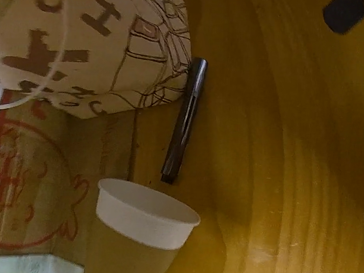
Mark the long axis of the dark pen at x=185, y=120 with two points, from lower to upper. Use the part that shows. x=165, y=182 and x=201, y=58
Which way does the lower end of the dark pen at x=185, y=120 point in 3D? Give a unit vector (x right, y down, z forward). [-0.30, 0.93, -0.21]
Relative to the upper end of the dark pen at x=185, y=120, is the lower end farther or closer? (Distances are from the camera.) closer
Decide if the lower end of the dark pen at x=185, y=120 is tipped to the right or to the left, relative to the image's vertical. left
